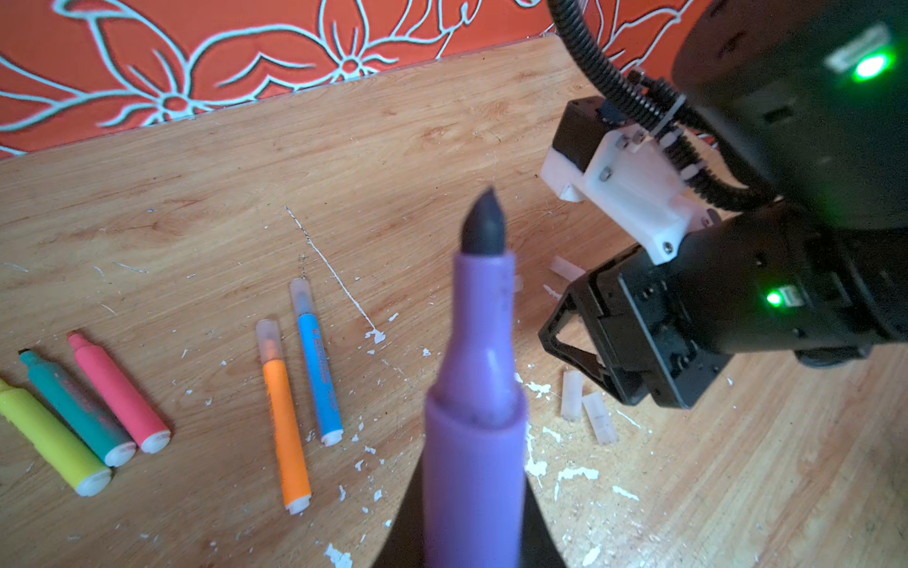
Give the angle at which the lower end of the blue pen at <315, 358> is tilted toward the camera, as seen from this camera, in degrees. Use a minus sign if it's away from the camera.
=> 26
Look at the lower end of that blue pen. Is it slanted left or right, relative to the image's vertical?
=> Right.
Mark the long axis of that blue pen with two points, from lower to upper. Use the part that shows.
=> <334, 443> and <298, 278>
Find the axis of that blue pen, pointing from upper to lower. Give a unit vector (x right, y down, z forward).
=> [0.41, 0.79, -0.45]
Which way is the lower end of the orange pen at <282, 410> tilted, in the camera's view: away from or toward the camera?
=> Toward the camera.
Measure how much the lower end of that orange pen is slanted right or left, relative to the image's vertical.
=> 10 deg right.
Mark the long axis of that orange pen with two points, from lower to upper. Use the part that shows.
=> <300, 512> and <266, 319>
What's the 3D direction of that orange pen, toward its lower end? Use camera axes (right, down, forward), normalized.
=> [0.43, 0.78, -0.45]
